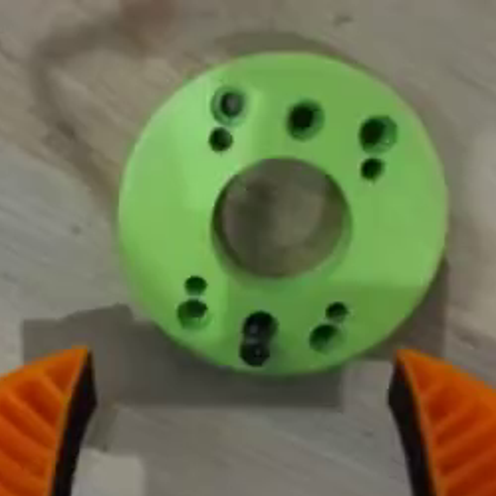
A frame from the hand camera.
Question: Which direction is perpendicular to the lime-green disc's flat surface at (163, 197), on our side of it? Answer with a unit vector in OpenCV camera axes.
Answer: [-0.02, 0.23, -0.97]

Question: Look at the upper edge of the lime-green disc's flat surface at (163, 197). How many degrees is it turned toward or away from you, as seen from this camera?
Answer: Toward me by 9°

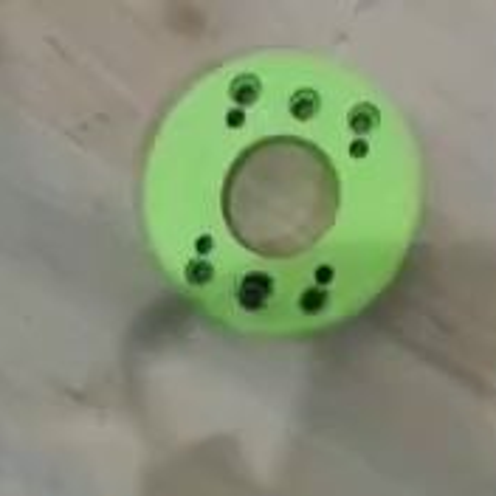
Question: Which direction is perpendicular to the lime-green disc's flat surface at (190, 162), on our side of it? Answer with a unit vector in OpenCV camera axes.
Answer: [0.00, 0.01, -1.00]

